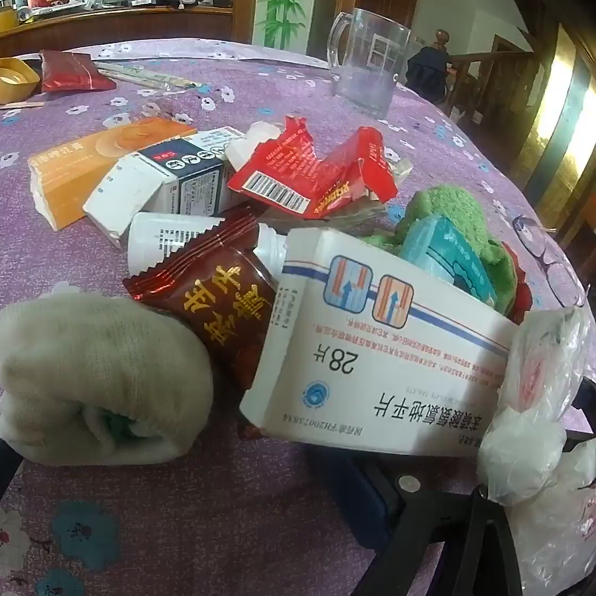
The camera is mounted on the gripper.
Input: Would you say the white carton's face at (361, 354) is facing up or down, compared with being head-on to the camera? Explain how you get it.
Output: Normal (right, down, forward): [0.33, 0.07, -0.94]
Result: Down.
